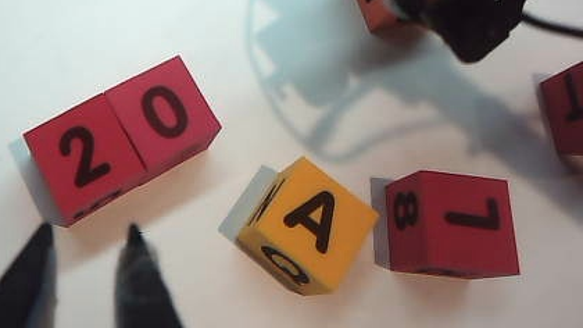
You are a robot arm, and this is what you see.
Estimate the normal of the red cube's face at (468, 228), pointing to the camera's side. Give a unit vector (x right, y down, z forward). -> [0.27, -0.20, -0.94]
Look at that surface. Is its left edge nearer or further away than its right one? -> Nearer.
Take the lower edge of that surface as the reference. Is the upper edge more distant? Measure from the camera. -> Yes.
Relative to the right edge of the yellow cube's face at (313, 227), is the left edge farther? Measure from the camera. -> No.
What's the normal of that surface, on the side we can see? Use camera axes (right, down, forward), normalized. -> [0.28, -0.20, -0.94]
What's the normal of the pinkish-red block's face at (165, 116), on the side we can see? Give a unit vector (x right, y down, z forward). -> [0.29, -0.21, -0.93]
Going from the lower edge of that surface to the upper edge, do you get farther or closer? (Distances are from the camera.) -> Farther.
